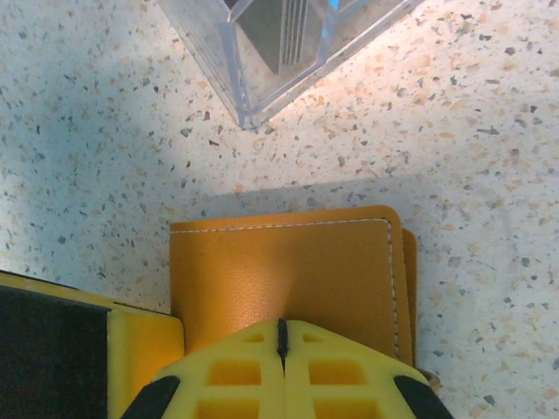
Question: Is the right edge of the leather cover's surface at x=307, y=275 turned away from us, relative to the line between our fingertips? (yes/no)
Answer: No.

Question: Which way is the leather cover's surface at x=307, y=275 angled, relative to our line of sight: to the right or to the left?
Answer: Left.

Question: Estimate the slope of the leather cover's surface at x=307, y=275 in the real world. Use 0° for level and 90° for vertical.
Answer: 1°.

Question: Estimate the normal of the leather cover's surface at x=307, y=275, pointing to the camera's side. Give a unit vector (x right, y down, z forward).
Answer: x=-0.30, y=-0.01, z=-0.95

